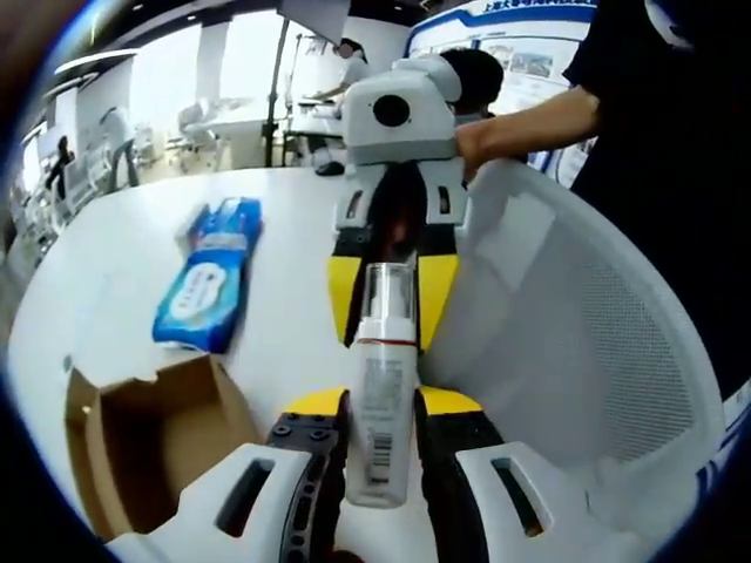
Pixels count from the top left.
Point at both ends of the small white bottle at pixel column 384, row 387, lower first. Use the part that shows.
column 373, row 507 and column 392, row 263

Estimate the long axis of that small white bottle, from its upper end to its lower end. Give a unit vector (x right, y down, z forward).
[-0.09, 0.90, -0.42]

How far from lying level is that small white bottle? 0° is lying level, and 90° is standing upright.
22°

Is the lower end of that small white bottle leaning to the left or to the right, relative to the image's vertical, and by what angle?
4° left

